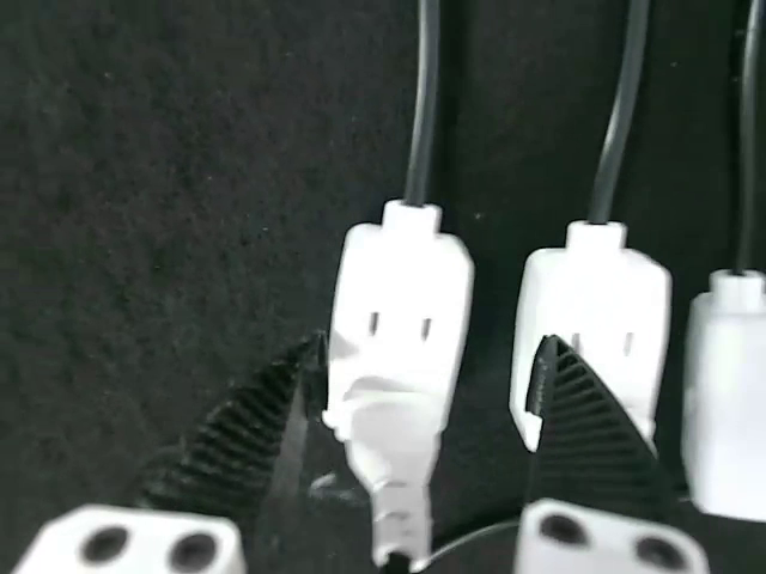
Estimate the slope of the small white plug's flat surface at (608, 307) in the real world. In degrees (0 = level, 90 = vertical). 20 deg
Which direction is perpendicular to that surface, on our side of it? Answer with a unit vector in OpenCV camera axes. [-0.12, -0.01, -0.99]
